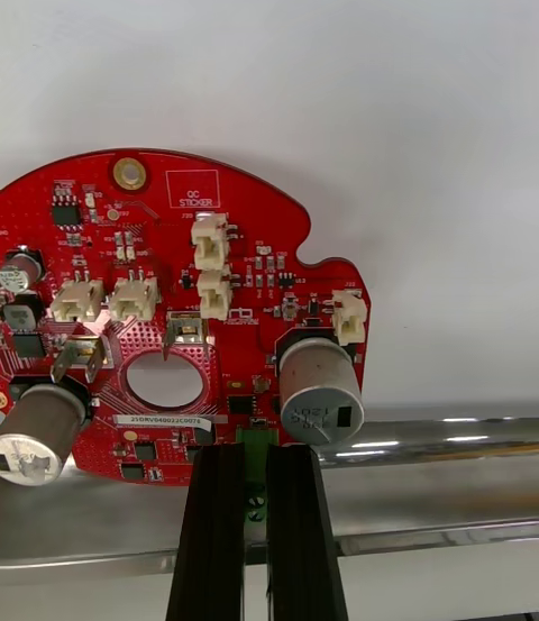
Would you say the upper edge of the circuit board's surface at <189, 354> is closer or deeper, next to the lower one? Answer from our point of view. closer
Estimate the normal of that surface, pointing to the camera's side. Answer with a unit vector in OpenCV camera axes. x=0.10, y=0.56, z=-0.82
